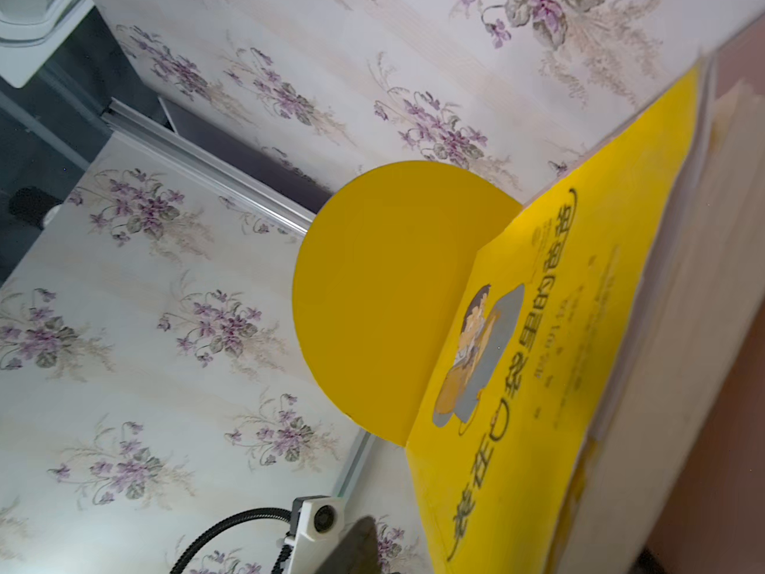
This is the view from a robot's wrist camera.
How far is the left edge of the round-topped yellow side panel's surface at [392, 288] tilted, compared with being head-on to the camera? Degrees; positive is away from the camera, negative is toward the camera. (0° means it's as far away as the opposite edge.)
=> -8
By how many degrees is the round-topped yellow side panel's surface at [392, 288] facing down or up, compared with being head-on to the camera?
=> Up by 9 degrees.
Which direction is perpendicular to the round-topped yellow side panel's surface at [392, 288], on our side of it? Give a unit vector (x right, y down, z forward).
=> [0.12, -0.16, -0.98]
